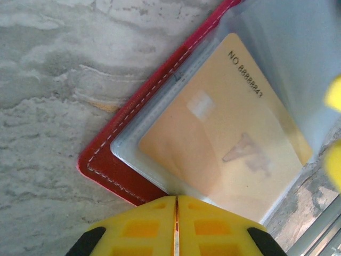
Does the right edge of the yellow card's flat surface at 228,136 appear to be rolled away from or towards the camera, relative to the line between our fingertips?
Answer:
away
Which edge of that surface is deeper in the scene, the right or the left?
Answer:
right
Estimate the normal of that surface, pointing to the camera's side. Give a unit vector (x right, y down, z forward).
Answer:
(0.39, 0.25, -0.89)
